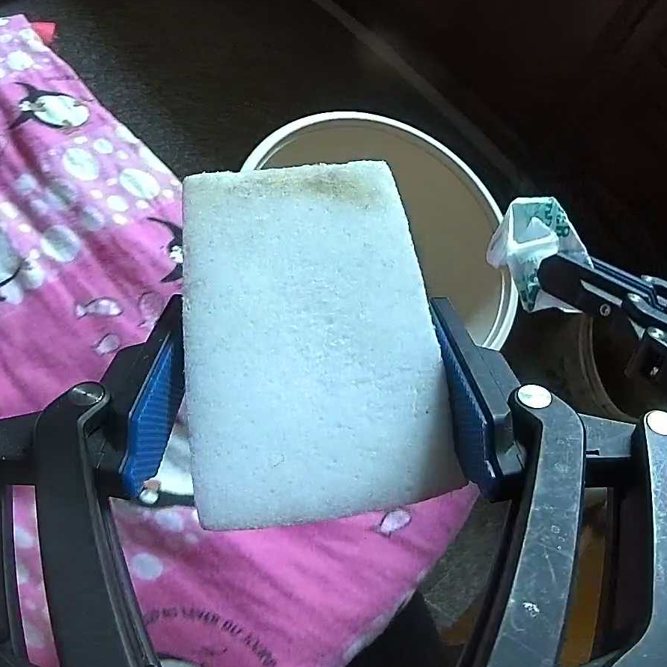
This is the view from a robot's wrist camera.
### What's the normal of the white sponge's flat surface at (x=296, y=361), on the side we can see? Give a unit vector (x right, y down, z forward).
x=0.10, y=-0.28, z=-0.96

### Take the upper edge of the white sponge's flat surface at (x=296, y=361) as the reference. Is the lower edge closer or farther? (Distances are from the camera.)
Closer

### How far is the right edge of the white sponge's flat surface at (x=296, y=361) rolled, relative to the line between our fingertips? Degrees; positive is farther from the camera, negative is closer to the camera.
2

